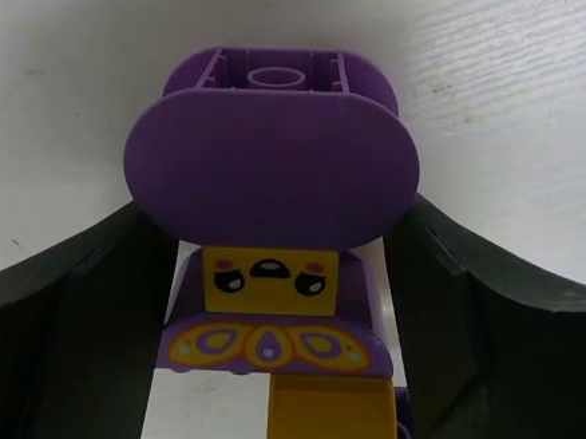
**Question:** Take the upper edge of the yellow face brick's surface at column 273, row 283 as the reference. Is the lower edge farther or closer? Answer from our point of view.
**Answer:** farther

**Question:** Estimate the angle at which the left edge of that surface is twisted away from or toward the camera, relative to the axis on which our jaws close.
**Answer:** away by 1 deg

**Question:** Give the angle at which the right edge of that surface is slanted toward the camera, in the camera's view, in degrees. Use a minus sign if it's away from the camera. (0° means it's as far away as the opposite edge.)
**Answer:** 4

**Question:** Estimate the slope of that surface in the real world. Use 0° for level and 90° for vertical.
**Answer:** 11 deg

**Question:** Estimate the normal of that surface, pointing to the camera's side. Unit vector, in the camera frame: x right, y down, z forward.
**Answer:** x=-0.02, y=0.51, z=-0.86

